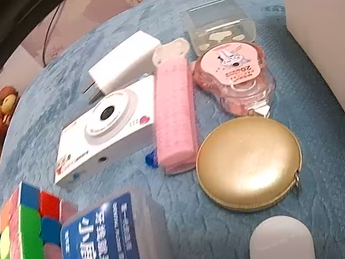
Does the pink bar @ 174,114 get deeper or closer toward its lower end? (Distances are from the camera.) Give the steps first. Ends: lower 179,172; upper 174,57
Axis, upper to lower (right, down, forward): (0.09, 0.81, -0.58)
Result: closer
